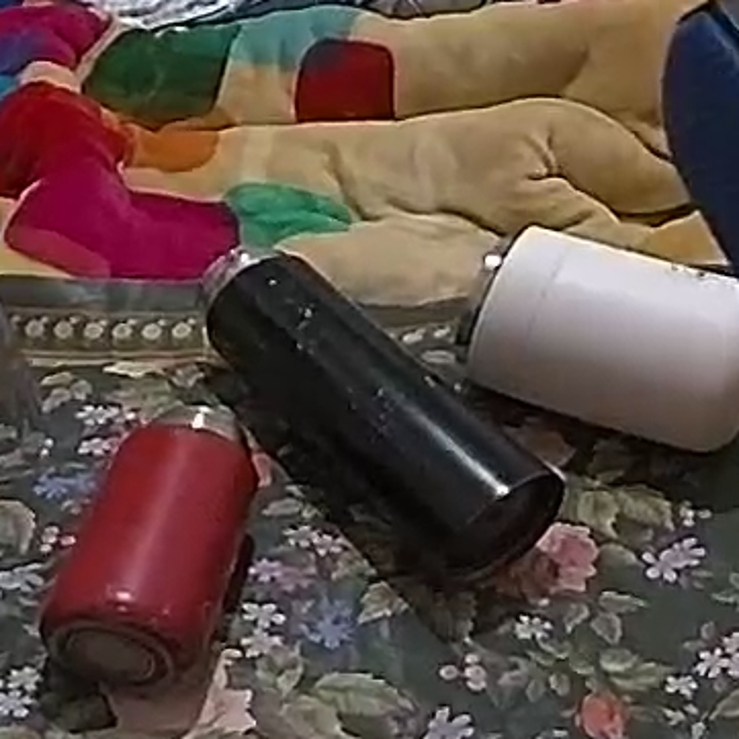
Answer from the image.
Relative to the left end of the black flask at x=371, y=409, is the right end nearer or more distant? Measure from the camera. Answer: nearer
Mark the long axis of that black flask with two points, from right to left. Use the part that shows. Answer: x=530, y=546 and x=215, y=265
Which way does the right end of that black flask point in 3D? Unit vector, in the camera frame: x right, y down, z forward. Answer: x=0.60, y=0.56, z=-0.57
